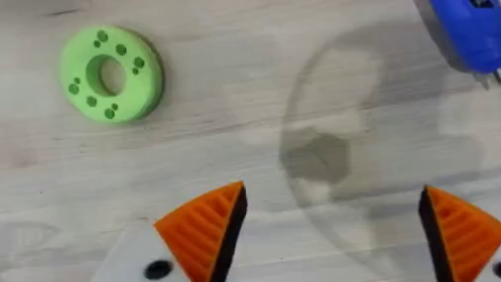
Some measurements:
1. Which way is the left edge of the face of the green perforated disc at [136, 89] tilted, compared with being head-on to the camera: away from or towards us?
Away from us
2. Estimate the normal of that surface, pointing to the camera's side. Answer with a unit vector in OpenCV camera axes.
[-0.22, 0.15, -0.96]
